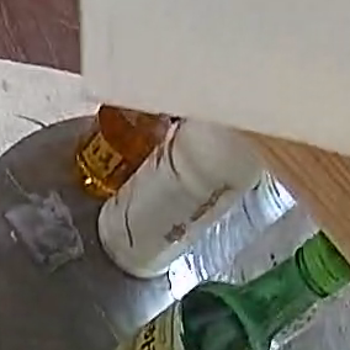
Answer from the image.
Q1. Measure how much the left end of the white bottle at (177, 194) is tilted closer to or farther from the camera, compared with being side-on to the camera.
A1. 39° farther

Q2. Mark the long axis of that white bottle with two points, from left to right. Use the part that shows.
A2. (111, 258) and (240, 129)

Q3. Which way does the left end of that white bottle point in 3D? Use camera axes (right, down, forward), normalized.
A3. (-0.57, 0.55, 0.61)

